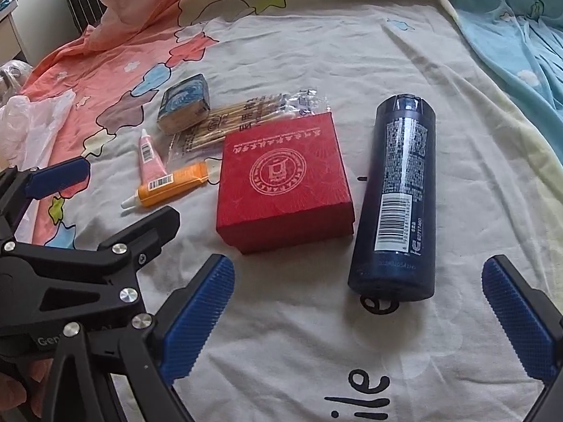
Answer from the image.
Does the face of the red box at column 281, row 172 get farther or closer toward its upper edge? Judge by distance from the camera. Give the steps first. Normal (right, down, forward): [-0.26, -0.51, -0.82]
Result: Farther
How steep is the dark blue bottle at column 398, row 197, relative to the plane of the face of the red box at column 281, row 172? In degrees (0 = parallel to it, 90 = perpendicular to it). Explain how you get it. Ends: lower column 389, row 300; upper column 404, row 94
Axis, upper to lower (right, down, forward): [-0.28, 0.85, -0.44]
Other normal: [-0.26, -0.51, -0.82]
Result: 0 deg
